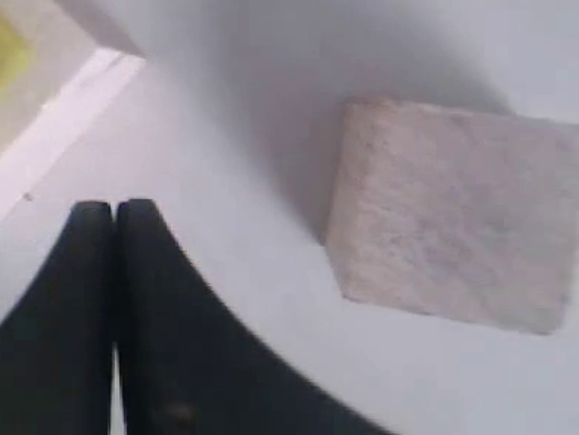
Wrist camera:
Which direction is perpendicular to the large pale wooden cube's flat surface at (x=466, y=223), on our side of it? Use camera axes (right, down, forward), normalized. (0.03, 0.17, -0.98)
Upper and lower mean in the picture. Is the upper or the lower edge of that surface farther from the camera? lower
